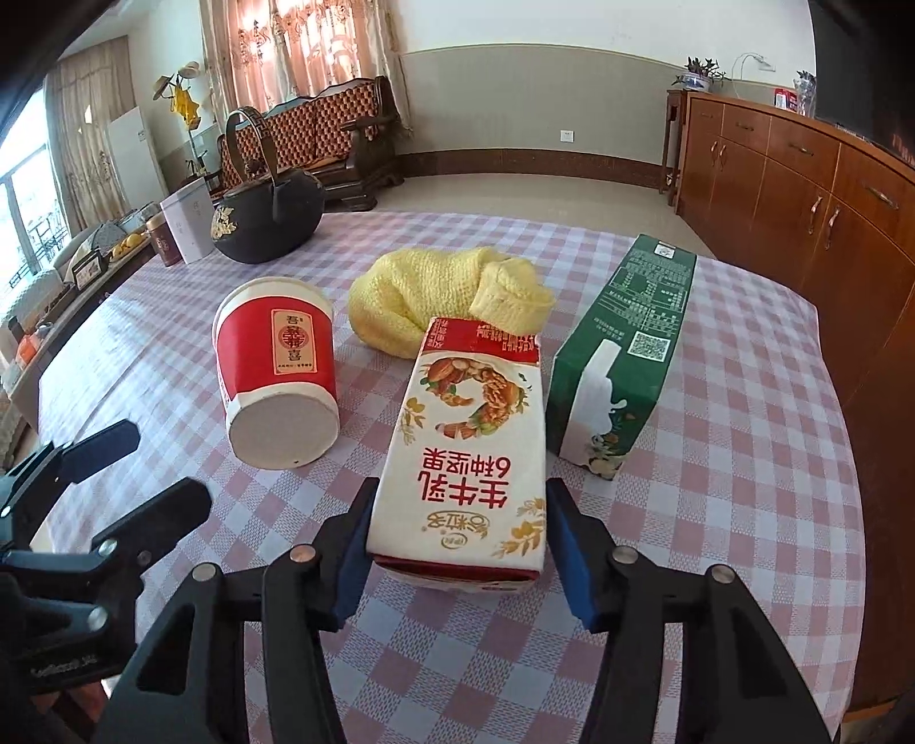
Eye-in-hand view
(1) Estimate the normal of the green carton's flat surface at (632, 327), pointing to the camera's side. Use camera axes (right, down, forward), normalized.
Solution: [-0.11, -0.69, -0.71]
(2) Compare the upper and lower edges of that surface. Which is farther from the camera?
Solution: The upper edge
